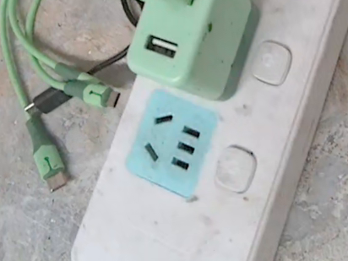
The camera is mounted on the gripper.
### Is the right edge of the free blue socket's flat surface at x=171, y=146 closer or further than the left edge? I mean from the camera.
Closer

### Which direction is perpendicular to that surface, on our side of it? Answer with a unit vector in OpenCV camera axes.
x=-0.47, y=-0.12, z=-0.87

